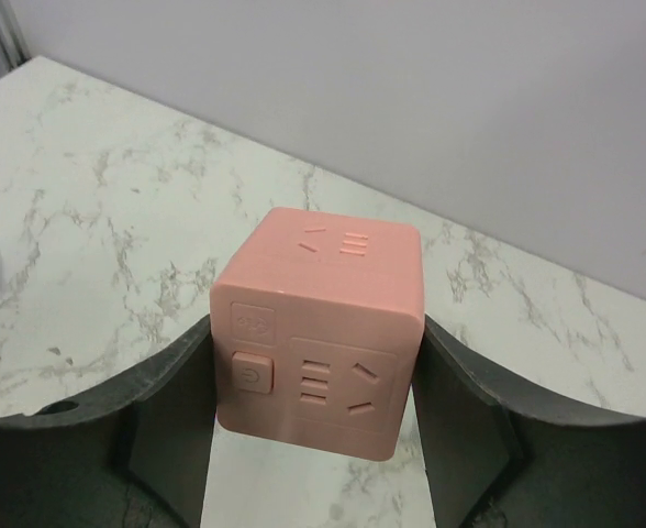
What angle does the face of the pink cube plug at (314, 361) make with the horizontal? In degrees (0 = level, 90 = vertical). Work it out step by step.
Normal (right, down, forward): (-0.13, 0.42, -0.90)
Up: (0.18, -0.56, -0.81)
Result: 62°.
